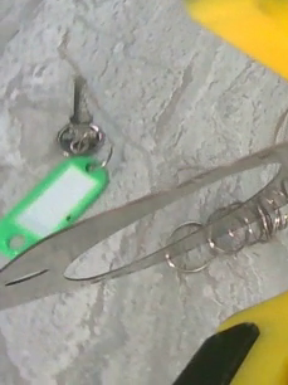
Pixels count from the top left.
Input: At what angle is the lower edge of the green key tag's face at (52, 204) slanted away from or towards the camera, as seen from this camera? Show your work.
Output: Normal (right, down, forward): [-0.01, -0.20, -0.98]
Result: towards by 11°
